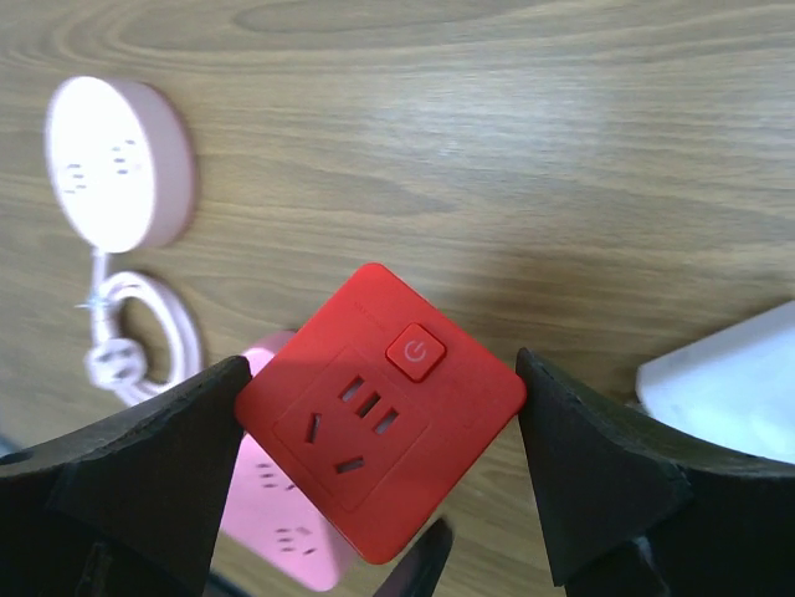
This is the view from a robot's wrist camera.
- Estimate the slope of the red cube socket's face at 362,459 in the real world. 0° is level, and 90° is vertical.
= 40 degrees
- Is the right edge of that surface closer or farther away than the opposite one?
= closer
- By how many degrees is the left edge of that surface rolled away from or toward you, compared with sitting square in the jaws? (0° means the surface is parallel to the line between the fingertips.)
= 9 degrees away
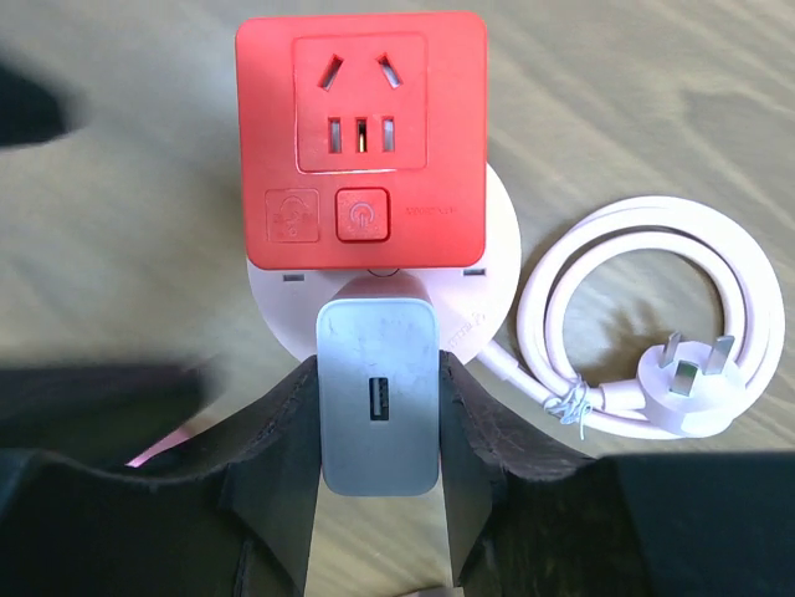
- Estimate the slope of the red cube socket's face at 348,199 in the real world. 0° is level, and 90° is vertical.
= 1 degree
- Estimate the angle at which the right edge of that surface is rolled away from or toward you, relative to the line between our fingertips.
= 0 degrees
